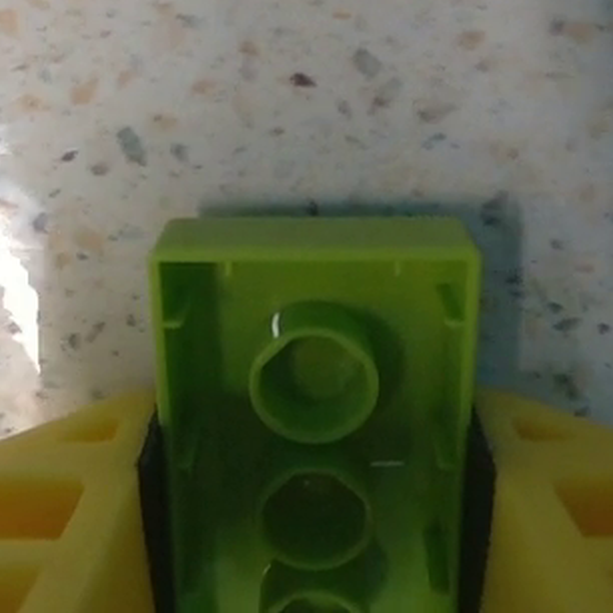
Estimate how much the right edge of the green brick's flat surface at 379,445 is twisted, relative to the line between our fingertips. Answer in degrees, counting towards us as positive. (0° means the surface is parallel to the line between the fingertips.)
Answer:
-1
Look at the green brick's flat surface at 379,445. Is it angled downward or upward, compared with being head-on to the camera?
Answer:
down
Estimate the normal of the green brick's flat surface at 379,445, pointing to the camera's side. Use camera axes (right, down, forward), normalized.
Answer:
x=0.00, y=0.38, z=-0.93
